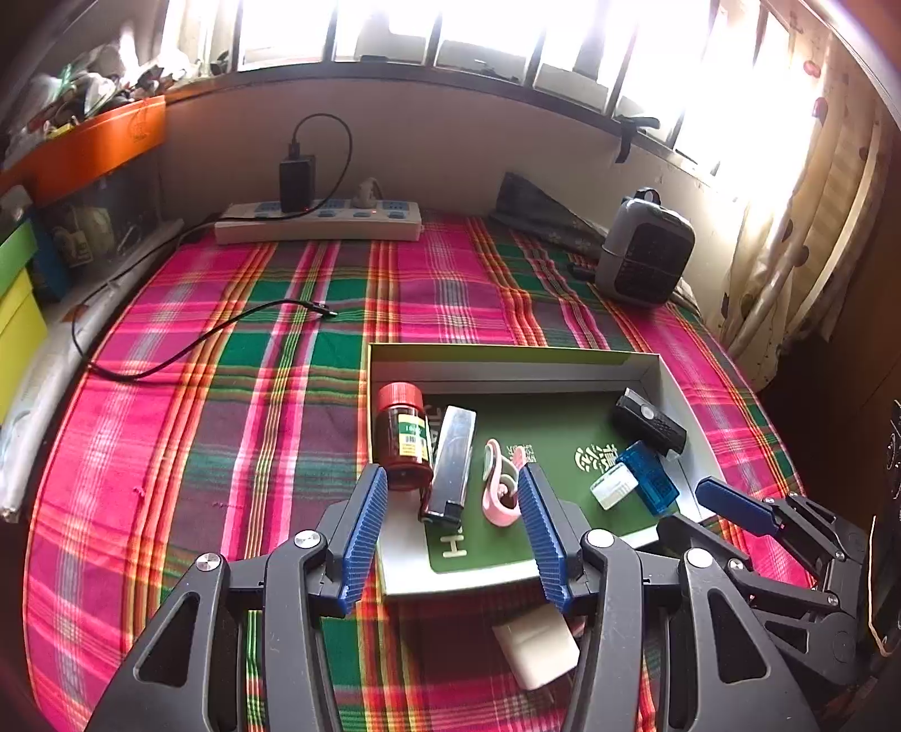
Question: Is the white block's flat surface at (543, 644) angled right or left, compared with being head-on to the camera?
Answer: right

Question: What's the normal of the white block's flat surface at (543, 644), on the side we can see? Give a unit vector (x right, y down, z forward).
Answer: [0.19, -0.68, -0.71]

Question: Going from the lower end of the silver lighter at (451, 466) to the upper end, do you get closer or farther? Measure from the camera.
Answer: farther

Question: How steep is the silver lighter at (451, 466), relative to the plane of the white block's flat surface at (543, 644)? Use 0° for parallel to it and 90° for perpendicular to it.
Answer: 2 degrees

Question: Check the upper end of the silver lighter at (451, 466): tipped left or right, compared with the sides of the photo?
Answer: right

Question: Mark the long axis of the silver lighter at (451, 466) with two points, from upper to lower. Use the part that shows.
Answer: (460, 407) and (442, 526)

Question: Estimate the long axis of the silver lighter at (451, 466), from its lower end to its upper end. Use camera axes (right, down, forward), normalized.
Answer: [0.13, -0.68, 0.73]

